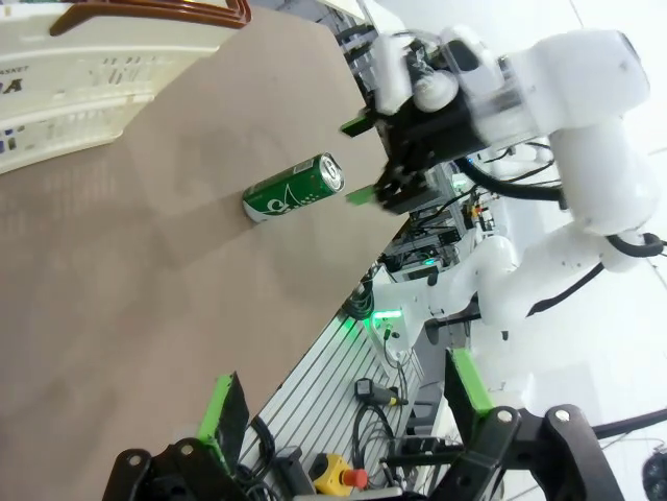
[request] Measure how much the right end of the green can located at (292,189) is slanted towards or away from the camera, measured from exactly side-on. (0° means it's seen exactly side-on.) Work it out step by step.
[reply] Ends: right (341,170); left (244,209)
Axis, left to right (right, down, forward): [0.85, -0.24, -0.47]
Result: 31 deg towards the camera
